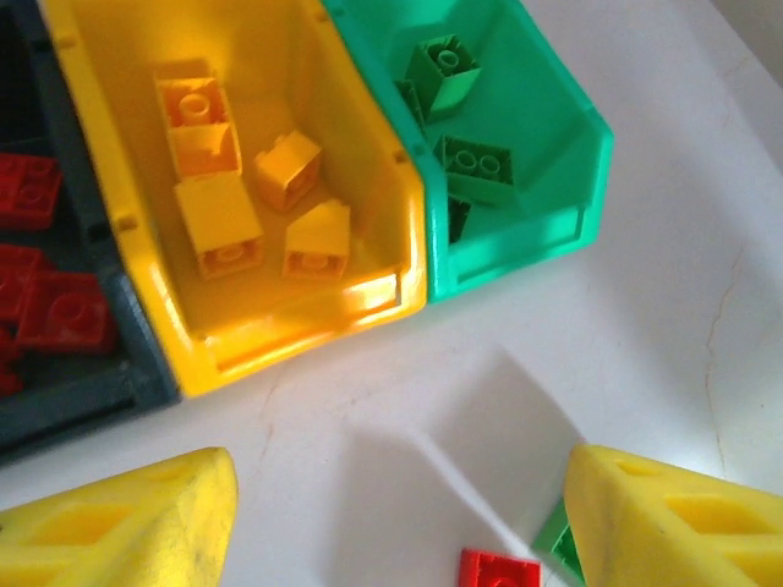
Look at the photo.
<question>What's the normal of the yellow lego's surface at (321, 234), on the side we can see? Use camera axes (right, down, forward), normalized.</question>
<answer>x=0.24, y=-0.35, z=-0.90</answer>
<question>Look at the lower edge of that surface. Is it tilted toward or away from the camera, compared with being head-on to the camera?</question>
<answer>toward the camera</answer>
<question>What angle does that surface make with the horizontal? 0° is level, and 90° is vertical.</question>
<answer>2°</answer>
